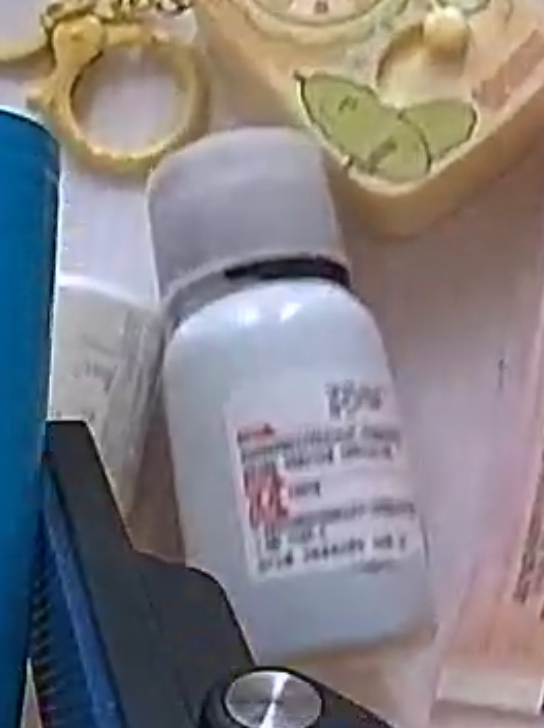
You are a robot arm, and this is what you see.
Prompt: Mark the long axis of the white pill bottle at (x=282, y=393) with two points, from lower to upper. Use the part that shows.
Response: (x=326, y=656) and (x=226, y=131)

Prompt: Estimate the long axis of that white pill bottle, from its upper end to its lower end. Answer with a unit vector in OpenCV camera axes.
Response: x=0.19, y=0.92, z=-0.35

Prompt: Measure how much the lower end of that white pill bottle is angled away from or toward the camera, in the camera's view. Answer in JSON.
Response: {"direction": "toward", "degrees": 20}

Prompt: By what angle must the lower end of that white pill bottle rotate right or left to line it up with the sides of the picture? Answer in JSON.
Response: {"turn": "left", "degrees": 11}

